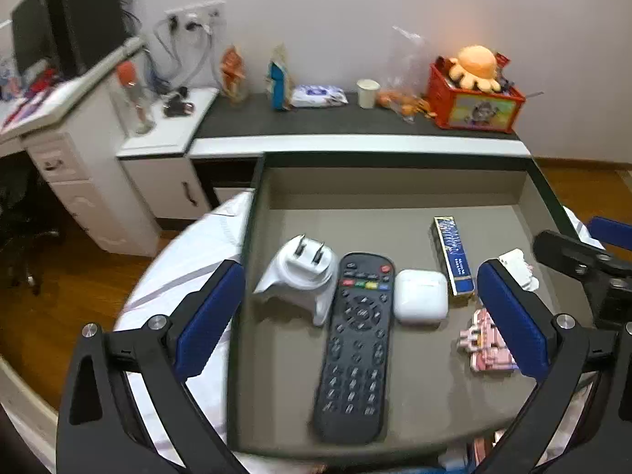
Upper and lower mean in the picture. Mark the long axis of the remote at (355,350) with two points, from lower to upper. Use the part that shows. (342,444) and (367,253)
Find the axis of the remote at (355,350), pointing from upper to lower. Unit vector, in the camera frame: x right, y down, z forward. x=-0.21, y=0.81, z=-0.55
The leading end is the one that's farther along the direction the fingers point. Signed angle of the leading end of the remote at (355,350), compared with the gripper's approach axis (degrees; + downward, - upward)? -28
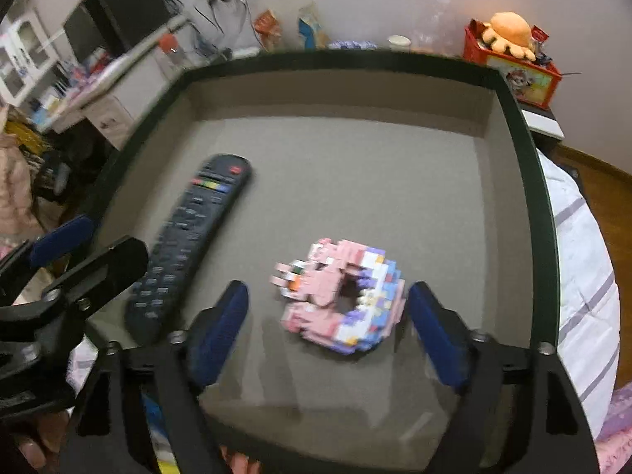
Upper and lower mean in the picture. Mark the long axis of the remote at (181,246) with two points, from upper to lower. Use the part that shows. (235,152) and (139,345)
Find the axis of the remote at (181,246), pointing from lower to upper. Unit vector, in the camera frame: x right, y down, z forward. x=0.34, y=-0.87, z=0.35
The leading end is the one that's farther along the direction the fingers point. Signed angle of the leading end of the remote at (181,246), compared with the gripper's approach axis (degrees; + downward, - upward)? -49
